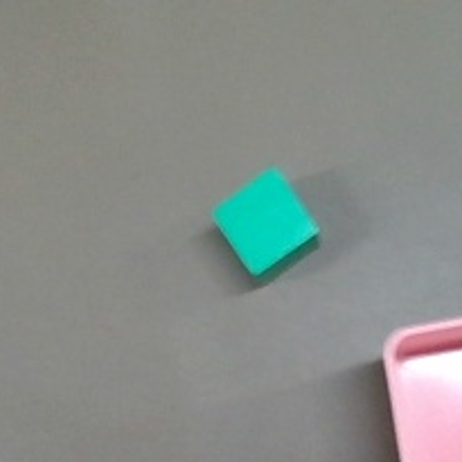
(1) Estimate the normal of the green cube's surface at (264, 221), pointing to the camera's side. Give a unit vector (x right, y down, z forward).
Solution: (-0.18, -0.10, -0.98)
